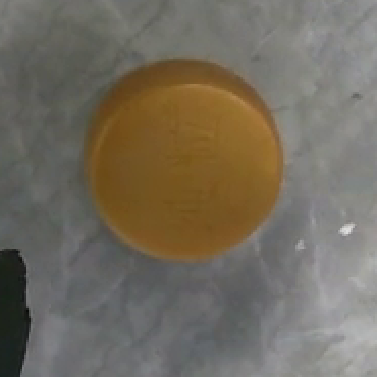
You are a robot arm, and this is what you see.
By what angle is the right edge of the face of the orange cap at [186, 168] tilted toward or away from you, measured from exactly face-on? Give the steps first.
Normal (right, down, forward): x=0.09, y=0.36, z=-0.93
Result: 5° away.

